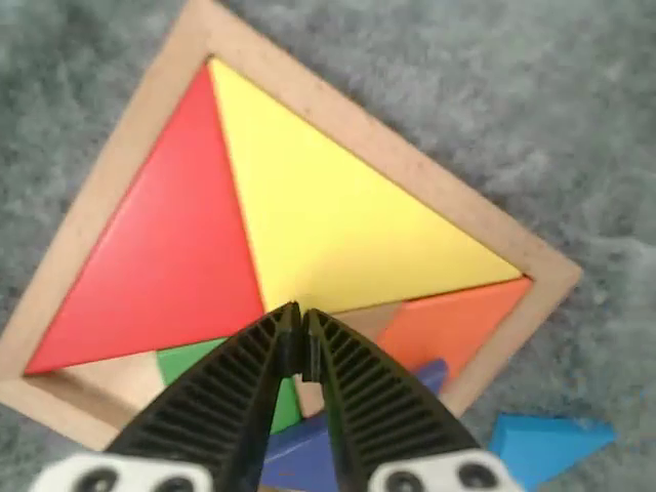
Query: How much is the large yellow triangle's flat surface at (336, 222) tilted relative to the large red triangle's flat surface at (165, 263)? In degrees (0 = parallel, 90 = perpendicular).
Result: 1 degree.
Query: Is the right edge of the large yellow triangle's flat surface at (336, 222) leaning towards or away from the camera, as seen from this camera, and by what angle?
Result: Away from the camera by 1 degree.
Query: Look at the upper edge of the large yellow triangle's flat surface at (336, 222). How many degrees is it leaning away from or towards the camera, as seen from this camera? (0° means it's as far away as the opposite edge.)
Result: Towards the camera by 13 degrees.
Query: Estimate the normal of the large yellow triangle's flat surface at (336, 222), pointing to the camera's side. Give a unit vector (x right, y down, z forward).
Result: x=-0.01, y=0.27, z=-0.96
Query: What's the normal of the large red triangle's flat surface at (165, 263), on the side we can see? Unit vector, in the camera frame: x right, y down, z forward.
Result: x=0.00, y=0.27, z=-0.96
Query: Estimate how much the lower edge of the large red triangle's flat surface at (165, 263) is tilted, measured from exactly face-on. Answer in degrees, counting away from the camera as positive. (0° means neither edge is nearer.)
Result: 19
